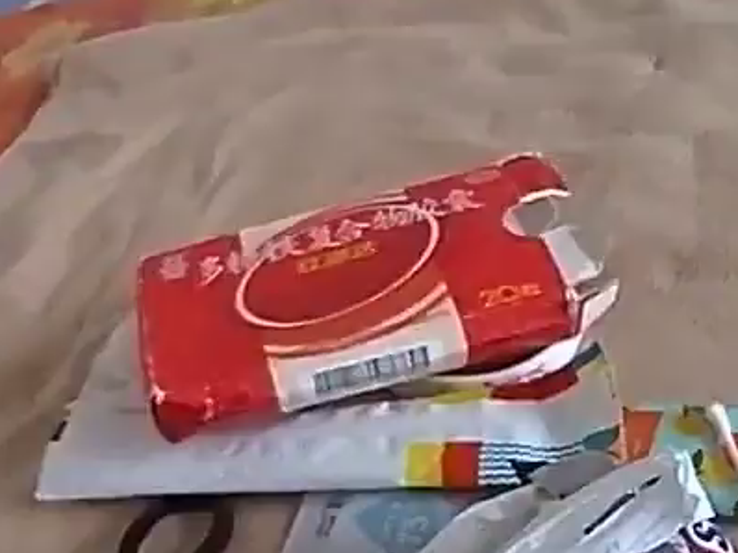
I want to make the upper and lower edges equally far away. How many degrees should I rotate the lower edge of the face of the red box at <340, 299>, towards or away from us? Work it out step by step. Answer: Normal (right, down, forward): x=-0.15, y=-0.76, z=-0.63
Result: Turn it 49° away from us.
